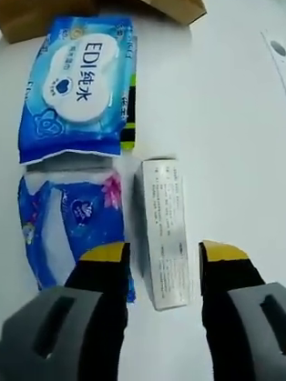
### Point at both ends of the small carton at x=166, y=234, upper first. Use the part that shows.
x=160, y=158 and x=173, y=309

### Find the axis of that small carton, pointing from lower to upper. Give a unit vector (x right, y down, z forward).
(-0.07, -1.00, 0.04)

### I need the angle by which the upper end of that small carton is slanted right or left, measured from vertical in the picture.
5 degrees left

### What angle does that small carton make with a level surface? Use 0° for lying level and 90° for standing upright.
0 degrees

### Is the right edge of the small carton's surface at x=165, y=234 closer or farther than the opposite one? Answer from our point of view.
farther

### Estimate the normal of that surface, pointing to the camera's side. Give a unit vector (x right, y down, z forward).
(0.11, -0.05, -0.99)

